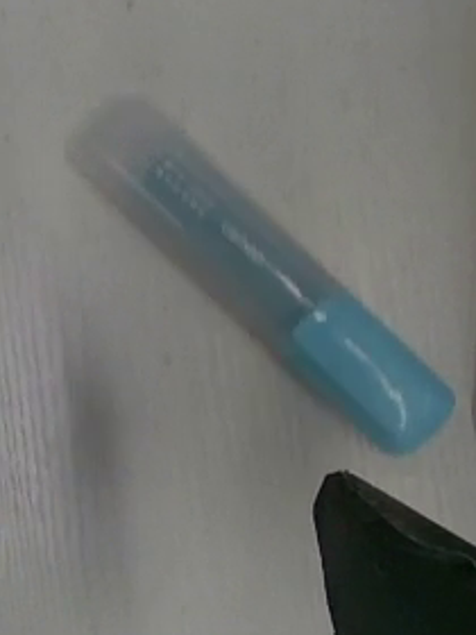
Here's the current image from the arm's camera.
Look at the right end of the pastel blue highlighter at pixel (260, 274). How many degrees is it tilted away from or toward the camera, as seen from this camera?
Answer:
Toward by 5 degrees.
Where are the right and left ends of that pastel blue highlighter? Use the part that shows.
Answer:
(433, 435) and (90, 117)
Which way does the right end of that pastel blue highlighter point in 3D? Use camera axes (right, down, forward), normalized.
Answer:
x=0.73, y=0.69, z=-0.07
